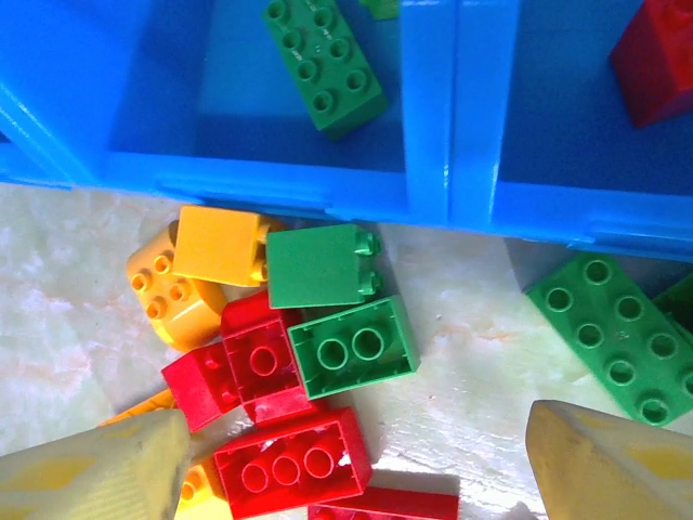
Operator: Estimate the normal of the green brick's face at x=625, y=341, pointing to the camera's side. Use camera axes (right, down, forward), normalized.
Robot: x=-0.30, y=-0.05, z=-0.95
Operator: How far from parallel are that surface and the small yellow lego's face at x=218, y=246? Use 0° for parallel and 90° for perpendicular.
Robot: 2 degrees
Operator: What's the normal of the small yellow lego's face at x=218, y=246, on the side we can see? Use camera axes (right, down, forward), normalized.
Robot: x=-0.28, y=-0.02, z=-0.96
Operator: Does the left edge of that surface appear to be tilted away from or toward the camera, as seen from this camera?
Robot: away
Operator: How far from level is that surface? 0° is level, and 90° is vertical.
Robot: 1 degree
